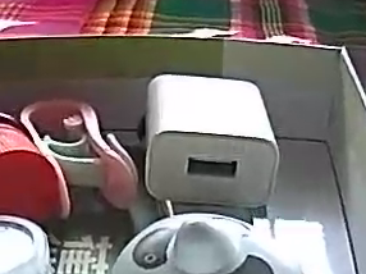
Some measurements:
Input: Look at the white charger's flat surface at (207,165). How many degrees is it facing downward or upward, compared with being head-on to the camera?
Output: 25° downward
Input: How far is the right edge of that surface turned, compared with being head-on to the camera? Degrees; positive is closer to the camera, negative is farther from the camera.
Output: -4
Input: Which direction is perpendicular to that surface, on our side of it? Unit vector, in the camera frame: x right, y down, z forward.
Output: [0.04, 0.39, -0.92]
